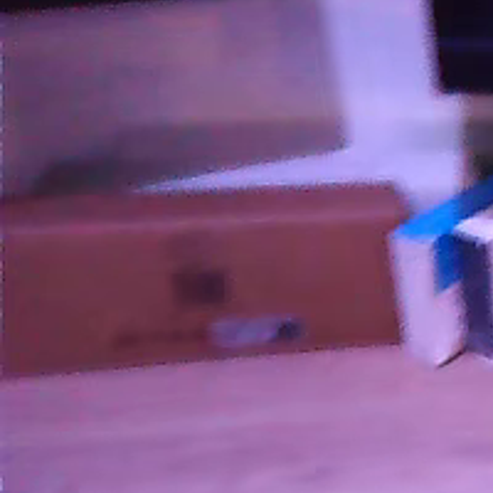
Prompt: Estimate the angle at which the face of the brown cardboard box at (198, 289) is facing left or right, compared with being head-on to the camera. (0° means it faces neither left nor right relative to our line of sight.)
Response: 2 degrees left

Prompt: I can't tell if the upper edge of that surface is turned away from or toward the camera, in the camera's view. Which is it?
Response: Toward the camera

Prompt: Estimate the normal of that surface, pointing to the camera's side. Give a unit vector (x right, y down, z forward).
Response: [-0.01, 0.46, -0.89]

